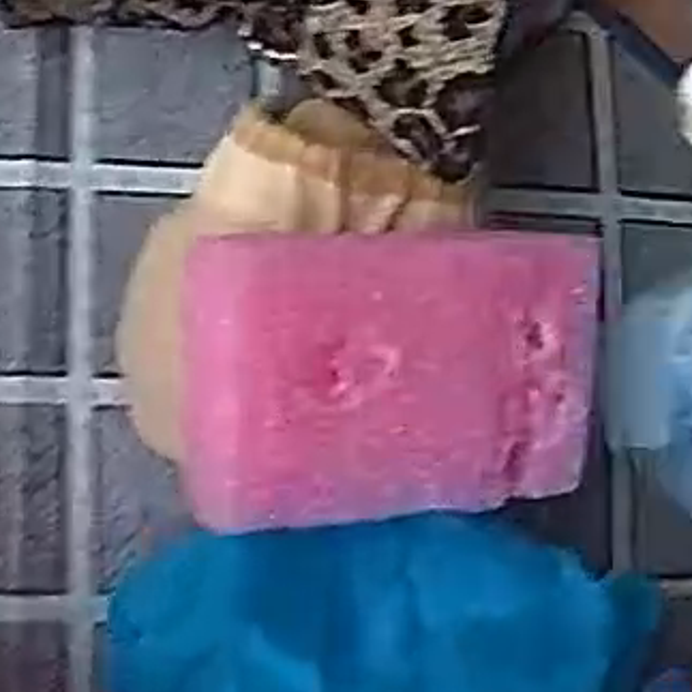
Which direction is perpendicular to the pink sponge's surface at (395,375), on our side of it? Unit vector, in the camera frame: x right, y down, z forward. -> (0.31, -0.06, -0.95)
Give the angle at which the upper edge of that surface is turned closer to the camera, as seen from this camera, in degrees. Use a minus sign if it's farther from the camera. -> -2
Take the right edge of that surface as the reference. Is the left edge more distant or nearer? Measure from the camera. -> Nearer
